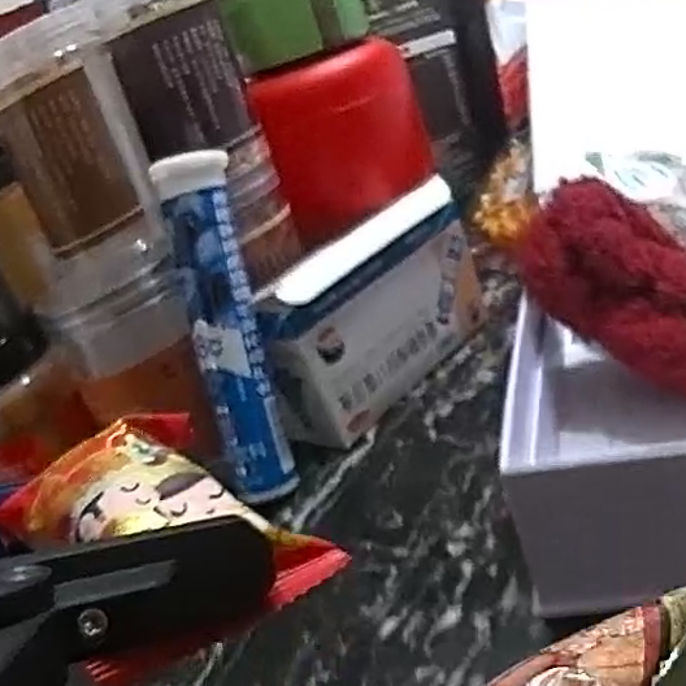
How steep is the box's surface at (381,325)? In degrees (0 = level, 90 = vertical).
88°.

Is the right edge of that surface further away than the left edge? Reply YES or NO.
YES

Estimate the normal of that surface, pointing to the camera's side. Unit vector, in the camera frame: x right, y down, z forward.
(0.67, 0.06, -0.74)

